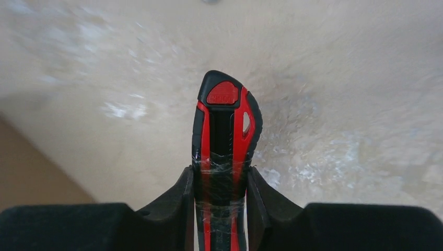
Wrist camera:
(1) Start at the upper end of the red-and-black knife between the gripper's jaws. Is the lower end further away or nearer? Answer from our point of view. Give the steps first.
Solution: Ends: lower 219,250; upper 224,70
Axis, upper to lower (right, down, forward): (-0.02, 0.98, 0.20)
Result: further away
